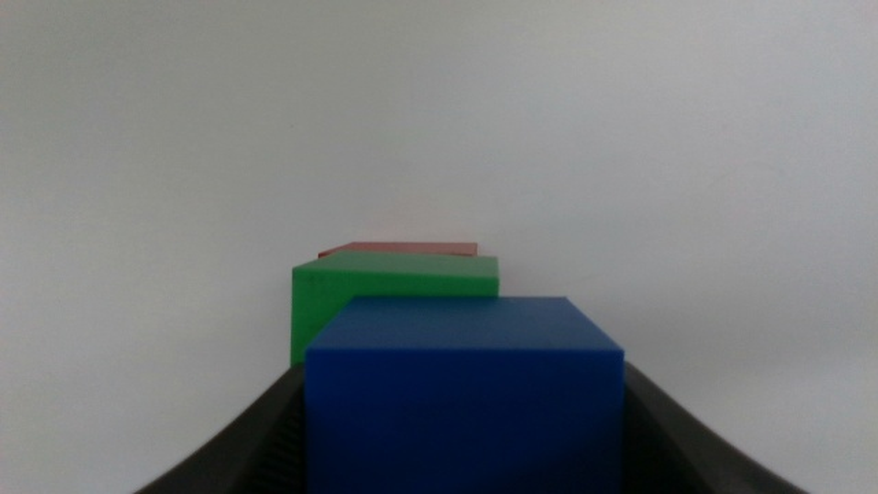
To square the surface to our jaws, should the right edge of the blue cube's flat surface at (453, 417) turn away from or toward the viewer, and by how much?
turn it toward the viewer by 3 degrees
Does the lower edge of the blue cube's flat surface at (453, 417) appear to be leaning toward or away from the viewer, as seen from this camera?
away
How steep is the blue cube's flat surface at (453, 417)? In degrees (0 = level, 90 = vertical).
4 degrees
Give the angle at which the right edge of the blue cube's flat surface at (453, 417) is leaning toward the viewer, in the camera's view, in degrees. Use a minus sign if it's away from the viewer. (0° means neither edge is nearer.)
-5
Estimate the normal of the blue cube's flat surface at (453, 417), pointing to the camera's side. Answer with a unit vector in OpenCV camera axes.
(0.05, 0.10, -0.99)
